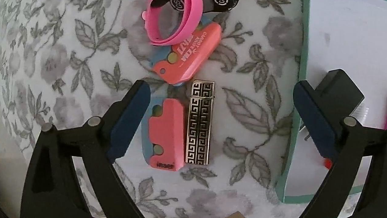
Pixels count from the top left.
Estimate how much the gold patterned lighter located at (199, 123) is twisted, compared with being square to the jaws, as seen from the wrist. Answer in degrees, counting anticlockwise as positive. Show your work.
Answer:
Ends: upper (202, 80); lower (196, 165)
Axis, lower to upper (right, down, forward): [0.08, -0.99, -0.10]
Fingers: [0.11, -0.63, 0.77]
Result: -5
